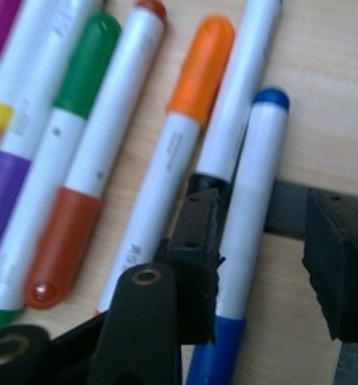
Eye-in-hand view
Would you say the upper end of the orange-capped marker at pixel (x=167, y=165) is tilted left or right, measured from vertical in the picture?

Right.

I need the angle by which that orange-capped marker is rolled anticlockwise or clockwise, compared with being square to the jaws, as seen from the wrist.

Clockwise by 21 degrees.

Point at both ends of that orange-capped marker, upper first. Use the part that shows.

(x=223, y=16) and (x=111, y=313)

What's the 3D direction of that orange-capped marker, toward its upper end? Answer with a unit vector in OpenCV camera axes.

x=0.35, y=-0.94, z=0.04

